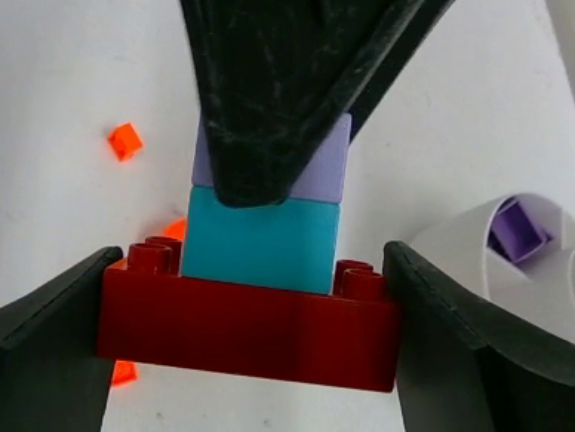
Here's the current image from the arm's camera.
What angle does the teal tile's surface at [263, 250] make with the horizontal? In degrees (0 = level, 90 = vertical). 42 degrees
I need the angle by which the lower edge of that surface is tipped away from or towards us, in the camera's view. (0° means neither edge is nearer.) 9 degrees away from us
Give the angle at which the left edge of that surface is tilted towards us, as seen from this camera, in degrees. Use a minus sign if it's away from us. 0
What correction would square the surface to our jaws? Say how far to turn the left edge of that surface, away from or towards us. turn it 1 degree away from us
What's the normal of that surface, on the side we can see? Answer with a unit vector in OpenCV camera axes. x=0.04, y=0.11, z=-0.99
